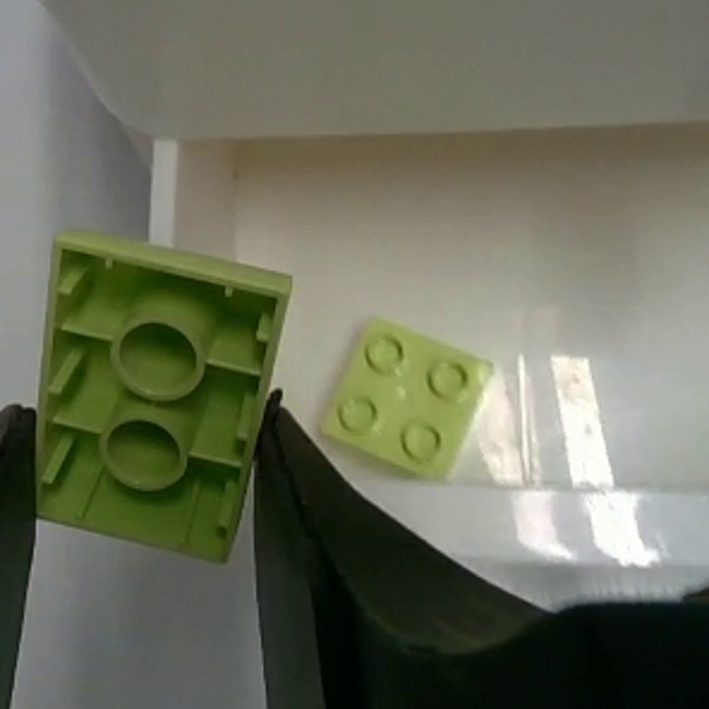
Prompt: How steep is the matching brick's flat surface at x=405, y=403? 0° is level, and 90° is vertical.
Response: 9°

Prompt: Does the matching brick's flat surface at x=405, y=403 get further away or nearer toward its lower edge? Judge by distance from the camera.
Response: nearer

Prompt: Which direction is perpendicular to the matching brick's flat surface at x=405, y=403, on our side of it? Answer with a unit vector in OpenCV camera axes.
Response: [0.01, -0.38, -0.93]

